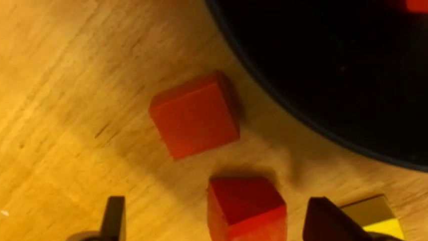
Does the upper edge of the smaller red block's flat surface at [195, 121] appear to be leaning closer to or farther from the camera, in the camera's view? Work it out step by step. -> Normal (right, down, forward): [-0.05, 0.40, -0.92]
Result: closer
